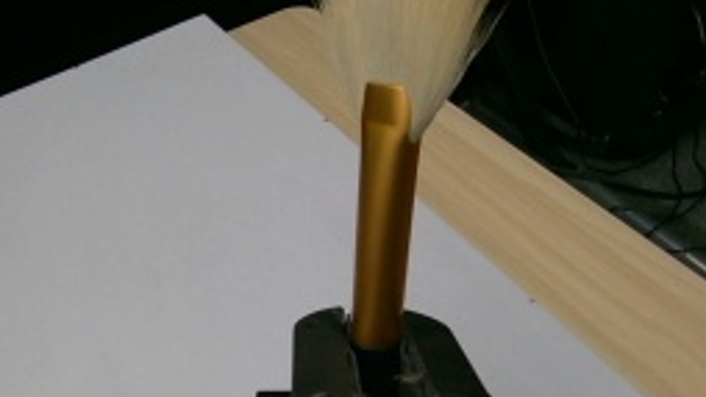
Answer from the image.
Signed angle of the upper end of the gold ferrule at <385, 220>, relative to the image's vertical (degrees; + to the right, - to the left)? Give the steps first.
Ends: upper <393, 84>; lower <377, 349>
Result: 3

